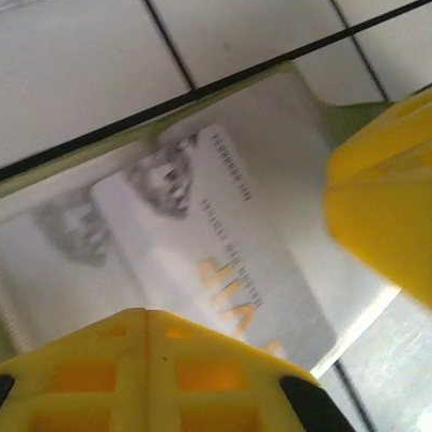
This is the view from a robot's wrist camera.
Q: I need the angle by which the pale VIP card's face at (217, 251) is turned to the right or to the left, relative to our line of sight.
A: to the right by 32 degrees
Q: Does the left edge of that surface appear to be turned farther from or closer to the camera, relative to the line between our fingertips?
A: closer to the camera
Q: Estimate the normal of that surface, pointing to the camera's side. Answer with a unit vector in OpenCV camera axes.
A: (0.52, -0.17, -0.84)
